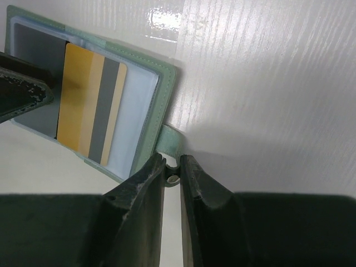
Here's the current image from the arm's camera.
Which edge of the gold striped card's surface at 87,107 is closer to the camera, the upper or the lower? The upper edge
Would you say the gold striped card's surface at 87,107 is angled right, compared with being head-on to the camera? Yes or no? No
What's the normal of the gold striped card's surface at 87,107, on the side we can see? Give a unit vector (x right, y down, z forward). [-0.28, 0.28, -0.92]
